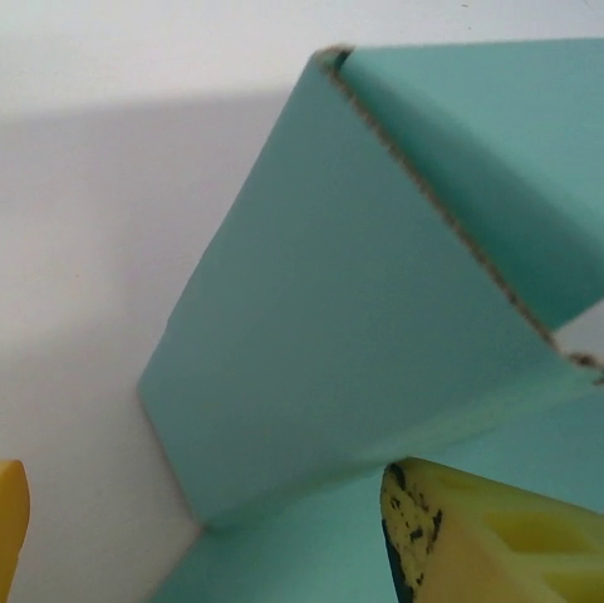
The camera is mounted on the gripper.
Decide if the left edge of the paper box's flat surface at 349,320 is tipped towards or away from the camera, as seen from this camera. Away from the camera.
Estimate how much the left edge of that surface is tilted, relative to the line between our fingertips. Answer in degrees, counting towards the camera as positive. -55
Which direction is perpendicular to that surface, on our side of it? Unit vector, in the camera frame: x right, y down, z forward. [-0.71, 0.25, -0.67]
